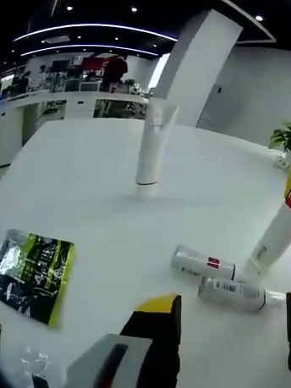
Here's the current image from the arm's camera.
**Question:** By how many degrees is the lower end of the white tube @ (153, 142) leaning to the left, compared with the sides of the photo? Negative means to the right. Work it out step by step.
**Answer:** Ends: lower (146, 186); upper (164, 99)
Result: 12

